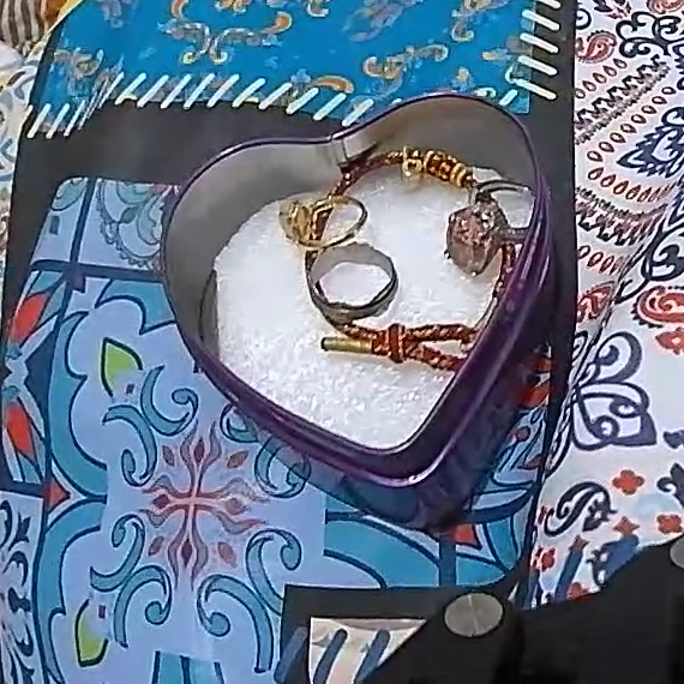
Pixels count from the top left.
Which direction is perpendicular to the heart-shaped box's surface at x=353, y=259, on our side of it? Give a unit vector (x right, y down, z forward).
x=-0.31, y=-0.55, z=-0.78
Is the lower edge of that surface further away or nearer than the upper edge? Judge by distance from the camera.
Nearer.
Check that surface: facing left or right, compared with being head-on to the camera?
Left.
